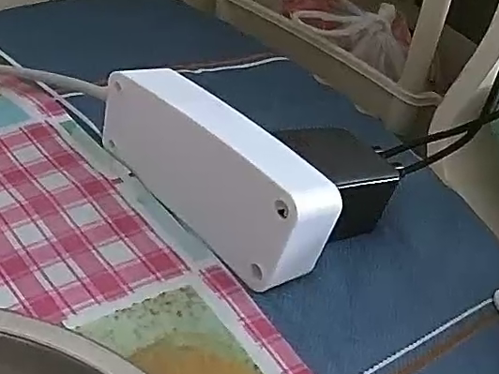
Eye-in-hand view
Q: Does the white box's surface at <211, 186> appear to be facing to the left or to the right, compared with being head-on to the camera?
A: left
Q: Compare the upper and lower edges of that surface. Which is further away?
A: lower
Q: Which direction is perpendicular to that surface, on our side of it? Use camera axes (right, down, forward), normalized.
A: x=-0.68, y=0.16, z=-0.71
